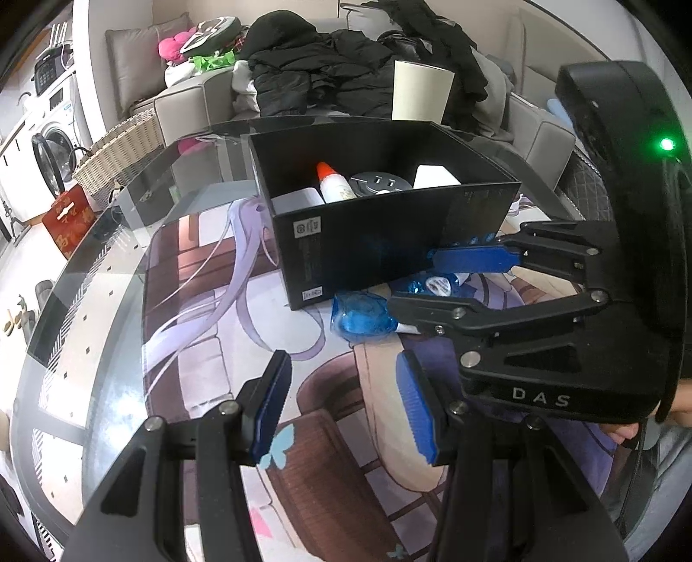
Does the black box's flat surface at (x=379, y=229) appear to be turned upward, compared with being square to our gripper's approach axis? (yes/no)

no

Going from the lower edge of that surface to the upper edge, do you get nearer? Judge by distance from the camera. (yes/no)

yes

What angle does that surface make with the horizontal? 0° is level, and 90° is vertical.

89°

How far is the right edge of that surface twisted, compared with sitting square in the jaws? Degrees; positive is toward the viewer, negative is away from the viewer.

-21

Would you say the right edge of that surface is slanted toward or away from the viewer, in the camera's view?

away from the viewer

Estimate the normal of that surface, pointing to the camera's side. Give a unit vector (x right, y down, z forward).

(0.37, 0.72, -0.59)

